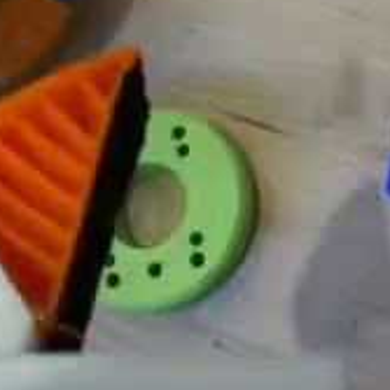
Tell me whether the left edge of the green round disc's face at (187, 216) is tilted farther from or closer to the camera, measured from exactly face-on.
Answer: farther
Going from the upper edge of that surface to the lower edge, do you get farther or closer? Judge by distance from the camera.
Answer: closer
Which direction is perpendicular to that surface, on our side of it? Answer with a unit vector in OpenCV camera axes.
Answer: x=-0.32, y=-0.18, z=-0.93
